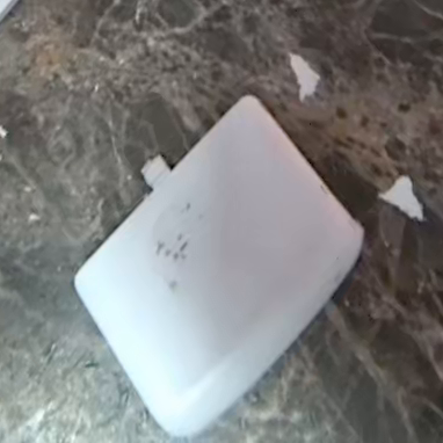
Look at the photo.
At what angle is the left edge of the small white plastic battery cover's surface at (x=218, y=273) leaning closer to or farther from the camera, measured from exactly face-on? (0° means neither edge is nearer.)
11° farther from the camera.

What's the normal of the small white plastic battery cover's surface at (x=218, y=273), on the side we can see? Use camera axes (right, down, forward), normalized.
(-0.19, 0.11, -0.98)

